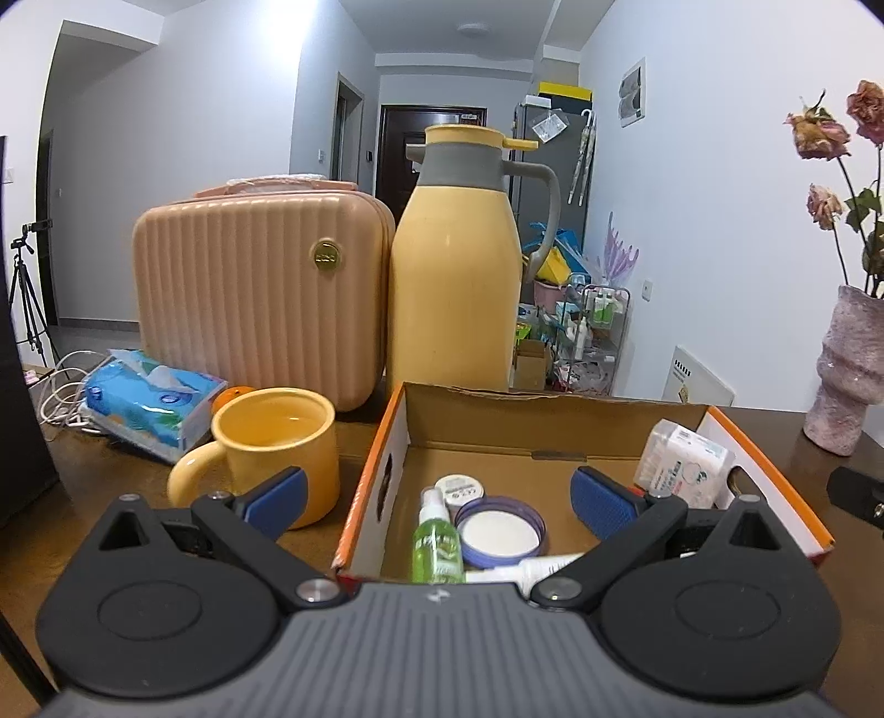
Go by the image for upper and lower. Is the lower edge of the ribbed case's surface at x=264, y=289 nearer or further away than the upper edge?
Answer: Further away
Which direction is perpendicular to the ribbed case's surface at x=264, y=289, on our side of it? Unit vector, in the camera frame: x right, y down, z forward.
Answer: x=-0.02, y=0.36, z=-0.93
